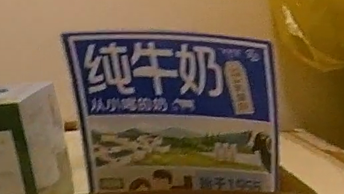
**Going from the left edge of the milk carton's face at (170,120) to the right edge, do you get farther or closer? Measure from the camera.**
farther

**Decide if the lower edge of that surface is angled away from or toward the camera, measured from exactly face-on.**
away from the camera

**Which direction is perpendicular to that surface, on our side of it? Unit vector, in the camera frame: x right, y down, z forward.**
(0.21, 0.10, -0.97)

